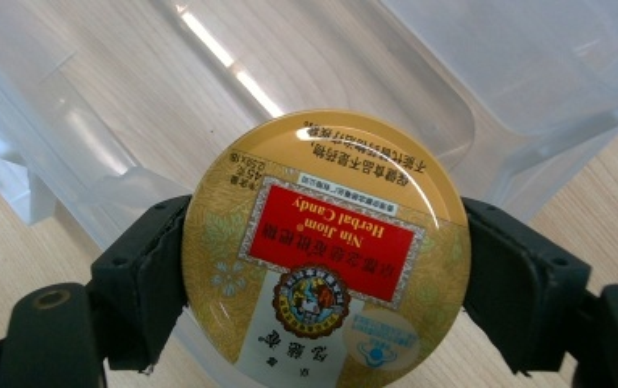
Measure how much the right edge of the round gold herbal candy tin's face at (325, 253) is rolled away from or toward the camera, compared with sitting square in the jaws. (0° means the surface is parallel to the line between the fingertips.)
2 deg toward
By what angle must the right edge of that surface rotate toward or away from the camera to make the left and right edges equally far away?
turn it 4 deg toward the camera
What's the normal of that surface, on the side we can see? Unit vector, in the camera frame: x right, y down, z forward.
(0.02, 0.05, -1.00)
